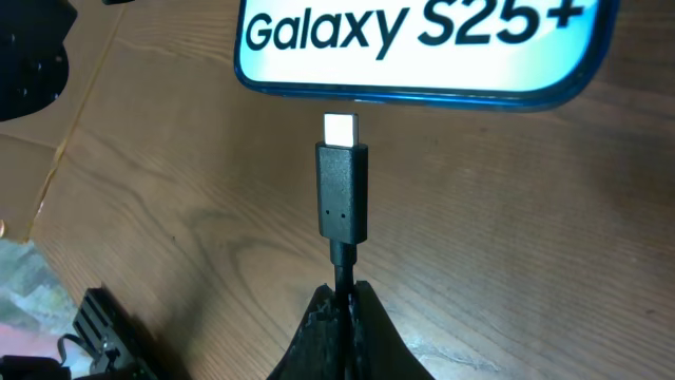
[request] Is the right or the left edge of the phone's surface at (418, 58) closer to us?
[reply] right
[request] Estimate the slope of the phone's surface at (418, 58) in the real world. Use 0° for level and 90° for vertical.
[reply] 16 deg
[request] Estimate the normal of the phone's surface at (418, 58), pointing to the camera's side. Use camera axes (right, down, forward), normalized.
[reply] (-0.53, 0.04, -0.85)
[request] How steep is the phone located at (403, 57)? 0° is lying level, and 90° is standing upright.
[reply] 4 deg
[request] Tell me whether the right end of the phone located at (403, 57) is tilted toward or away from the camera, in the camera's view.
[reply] toward
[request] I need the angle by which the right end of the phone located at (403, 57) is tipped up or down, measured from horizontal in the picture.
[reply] down by 2 deg
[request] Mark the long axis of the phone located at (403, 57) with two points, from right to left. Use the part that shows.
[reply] (602, 66) and (234, 51)
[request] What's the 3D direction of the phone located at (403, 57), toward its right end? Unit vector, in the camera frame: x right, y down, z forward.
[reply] (0.83, 0.24, -0.51)
